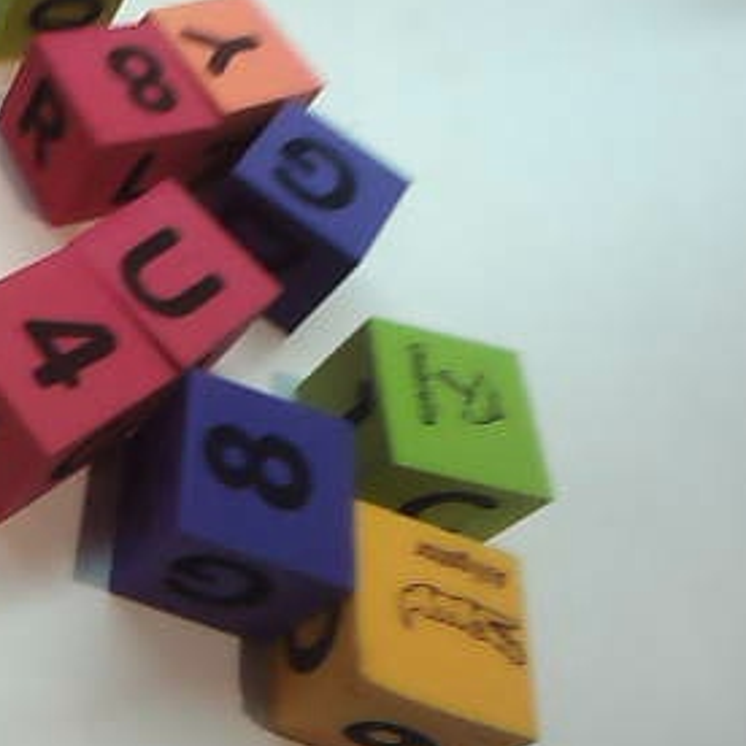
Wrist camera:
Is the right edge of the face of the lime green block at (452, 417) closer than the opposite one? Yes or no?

No.

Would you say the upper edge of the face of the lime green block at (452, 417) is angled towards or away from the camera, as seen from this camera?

Away from the camera.

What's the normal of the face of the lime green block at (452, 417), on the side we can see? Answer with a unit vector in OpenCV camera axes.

(0.51, -0.47, -0.72)

